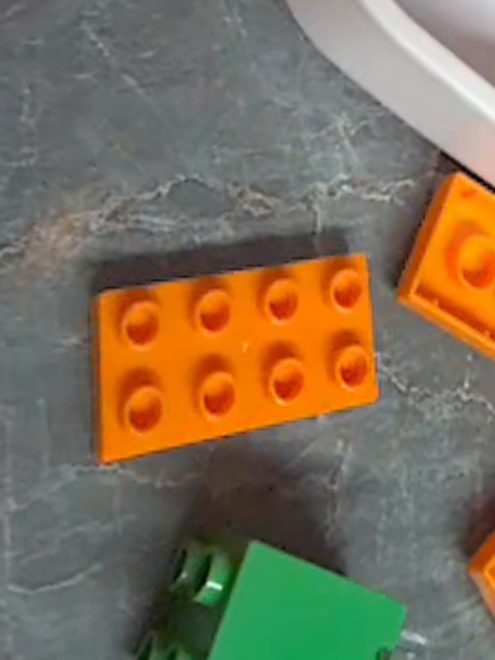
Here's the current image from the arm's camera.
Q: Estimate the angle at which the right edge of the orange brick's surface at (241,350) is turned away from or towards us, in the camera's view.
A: 19 degrees away from us
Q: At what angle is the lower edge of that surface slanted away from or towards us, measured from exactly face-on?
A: 3 degrees towards us
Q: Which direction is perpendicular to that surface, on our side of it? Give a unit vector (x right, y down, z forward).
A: [0.33, -0.06, -0.94]
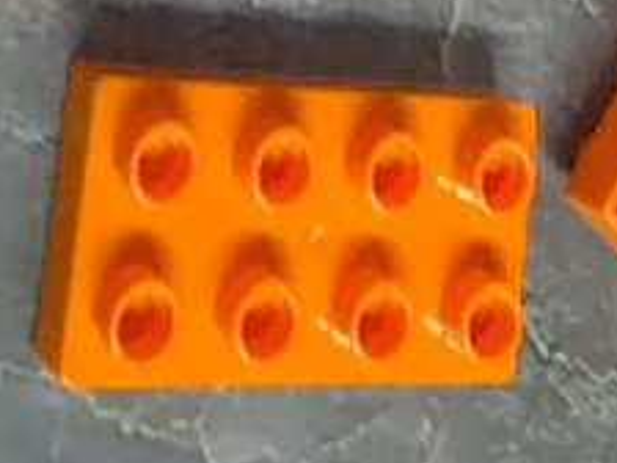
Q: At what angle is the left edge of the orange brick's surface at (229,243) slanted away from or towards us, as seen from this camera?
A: 27 degrees towards us
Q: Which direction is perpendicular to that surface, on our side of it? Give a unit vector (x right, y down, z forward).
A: [0.47, 0.22, -0.85]
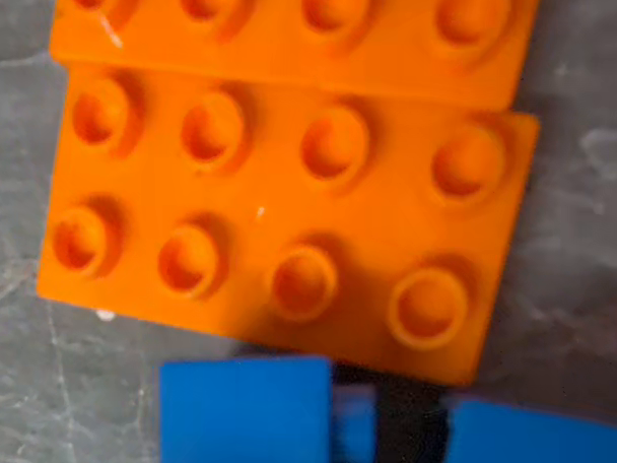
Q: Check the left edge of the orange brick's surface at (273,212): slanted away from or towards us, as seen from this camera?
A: Away from us
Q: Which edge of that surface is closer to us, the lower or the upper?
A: The lower edge
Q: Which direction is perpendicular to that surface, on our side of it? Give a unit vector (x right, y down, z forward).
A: [-0.10, -0.17, -0.98]
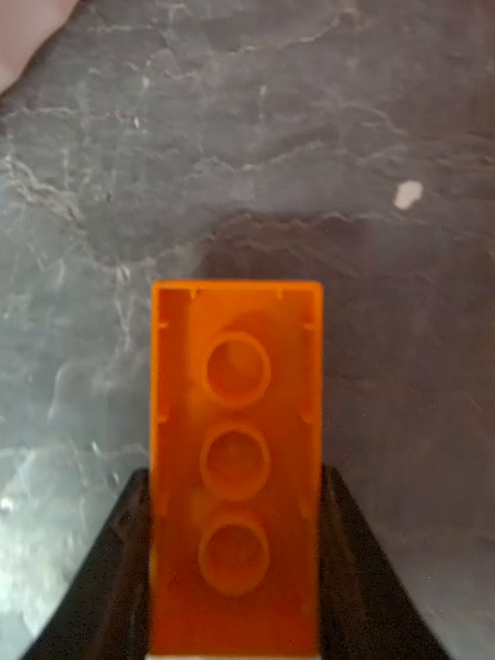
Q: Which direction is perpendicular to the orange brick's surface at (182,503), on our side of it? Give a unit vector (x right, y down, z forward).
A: [0.03, 0.09, -1.00]
